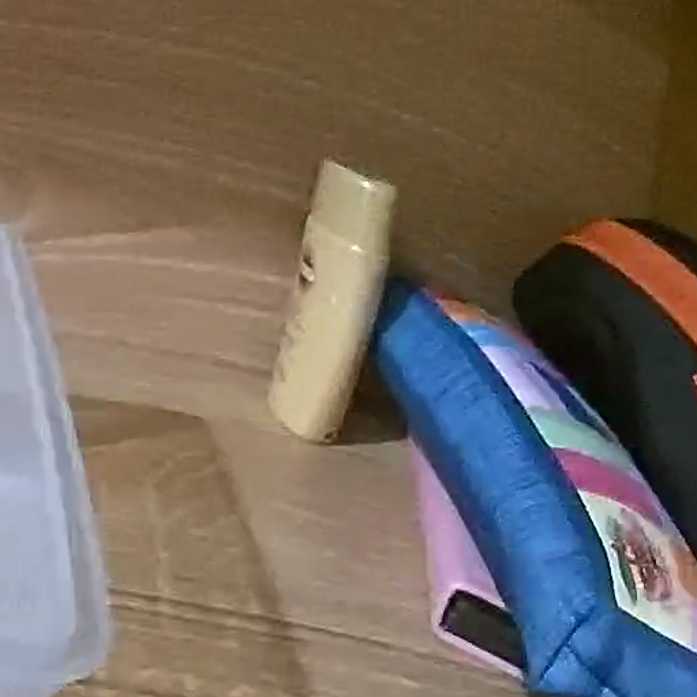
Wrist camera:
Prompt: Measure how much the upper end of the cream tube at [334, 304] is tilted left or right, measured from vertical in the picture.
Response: 14° right

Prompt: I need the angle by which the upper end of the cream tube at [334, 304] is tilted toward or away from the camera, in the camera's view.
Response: 17° toward

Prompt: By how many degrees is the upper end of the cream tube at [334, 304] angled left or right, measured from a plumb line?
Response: 0°

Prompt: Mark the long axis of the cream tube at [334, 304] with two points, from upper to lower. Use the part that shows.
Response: [362, 172] and [298, 435]

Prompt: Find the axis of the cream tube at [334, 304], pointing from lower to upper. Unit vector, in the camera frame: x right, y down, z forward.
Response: (0.32, -0.89, -0.33)

